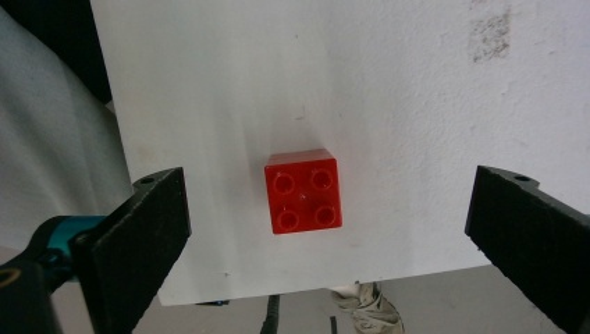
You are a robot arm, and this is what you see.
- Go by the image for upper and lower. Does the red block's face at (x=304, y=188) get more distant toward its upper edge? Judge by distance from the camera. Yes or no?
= no
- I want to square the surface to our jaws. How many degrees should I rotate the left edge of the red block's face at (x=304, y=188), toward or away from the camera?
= turn it away from the camera by 3°
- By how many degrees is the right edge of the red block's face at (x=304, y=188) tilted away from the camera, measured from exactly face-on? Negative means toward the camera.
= 5
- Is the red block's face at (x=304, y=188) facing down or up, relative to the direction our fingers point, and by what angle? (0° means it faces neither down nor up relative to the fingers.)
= up by 11°
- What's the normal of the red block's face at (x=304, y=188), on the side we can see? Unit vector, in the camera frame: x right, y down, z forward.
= x=0.06, y=0.12, z=-0.99
